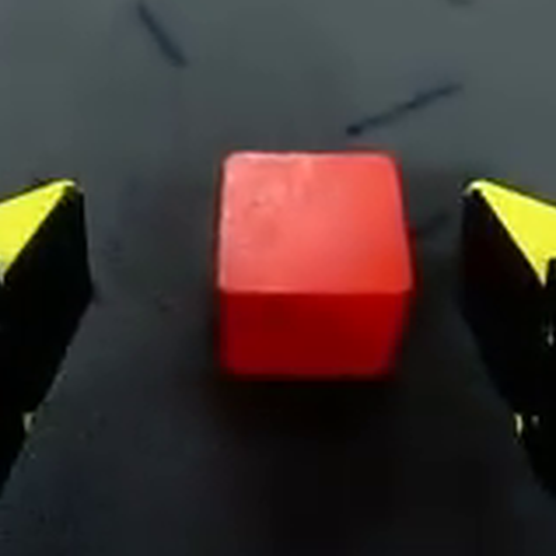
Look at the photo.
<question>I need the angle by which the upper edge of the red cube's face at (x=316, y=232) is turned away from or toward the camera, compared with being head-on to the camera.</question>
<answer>38 degrees away from the camera.</answer>
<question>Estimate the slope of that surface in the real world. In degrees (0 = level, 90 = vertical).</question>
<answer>2 degrees.</answer>
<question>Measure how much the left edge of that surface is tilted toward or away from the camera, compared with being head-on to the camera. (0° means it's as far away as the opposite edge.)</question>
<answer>6 degrees toward the camera.</answer>
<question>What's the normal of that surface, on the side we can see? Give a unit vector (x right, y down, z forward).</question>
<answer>x=0.04, y=-0.56, z=-0.83</answer>
